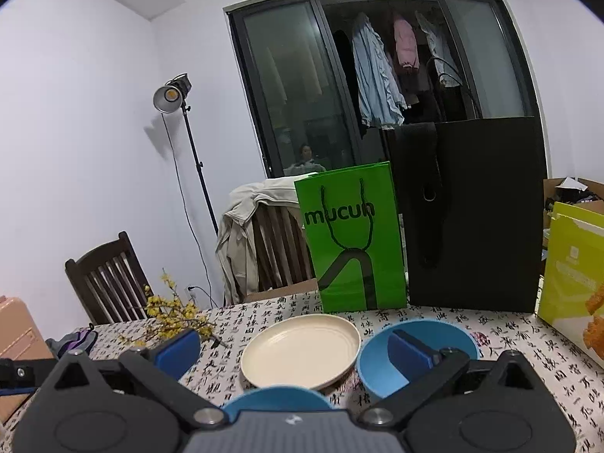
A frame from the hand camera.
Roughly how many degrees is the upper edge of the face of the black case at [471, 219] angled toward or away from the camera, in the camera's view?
16° toward the camera
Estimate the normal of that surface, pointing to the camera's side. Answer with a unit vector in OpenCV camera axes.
[-0.54, 0.31, -0.78]
